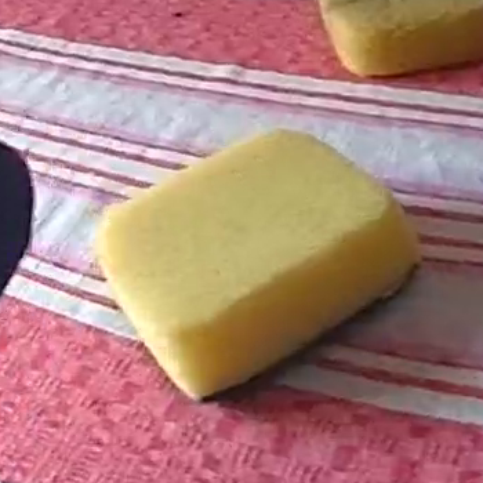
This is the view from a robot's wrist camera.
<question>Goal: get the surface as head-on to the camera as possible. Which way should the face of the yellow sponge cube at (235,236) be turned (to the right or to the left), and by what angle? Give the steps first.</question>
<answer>Normal (right, down, forward): [-0.16, -0.67, -0.72]
Result: turn it 13° to the right</answer>
